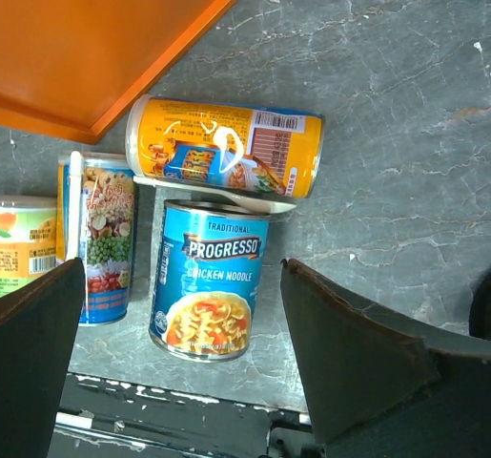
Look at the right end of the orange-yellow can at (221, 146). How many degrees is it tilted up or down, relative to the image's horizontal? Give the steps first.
Ends: right (319, 158); left (126, 135)
Result: down by 7°
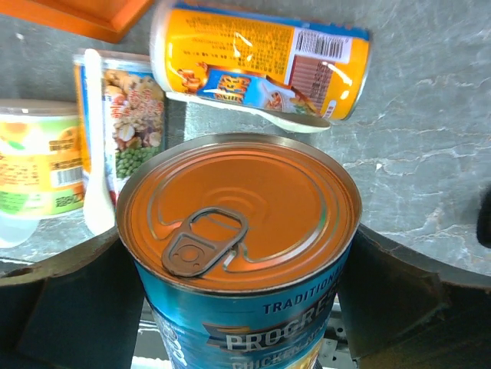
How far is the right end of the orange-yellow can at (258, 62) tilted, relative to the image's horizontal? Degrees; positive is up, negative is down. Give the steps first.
Ends: right (364, 82); left (150, 43)
Result: -10
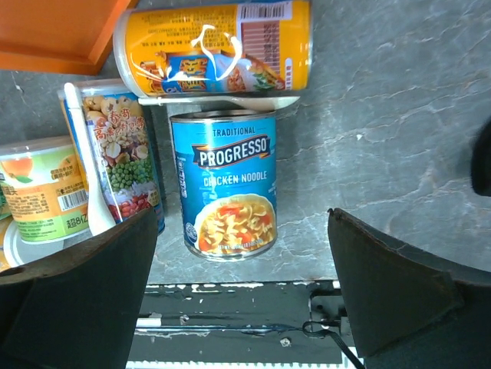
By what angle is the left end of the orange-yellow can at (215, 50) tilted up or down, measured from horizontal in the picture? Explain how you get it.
Ends: left (115, 54); right (311, 47)
Result: down by 2°
